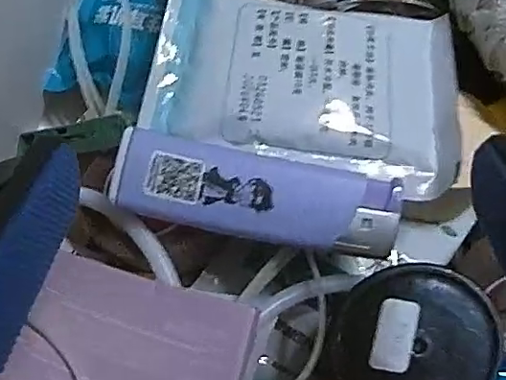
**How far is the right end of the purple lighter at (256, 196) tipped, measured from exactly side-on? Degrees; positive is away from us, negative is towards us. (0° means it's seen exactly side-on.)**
3

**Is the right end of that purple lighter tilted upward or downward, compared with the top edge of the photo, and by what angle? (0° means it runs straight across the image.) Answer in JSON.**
{"direction": "down", "degrees": 11}

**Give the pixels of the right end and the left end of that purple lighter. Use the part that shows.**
(400, 219) and (114, 164)

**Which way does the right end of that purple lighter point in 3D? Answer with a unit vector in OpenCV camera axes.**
x=0.98, y=0.19, z=0.04

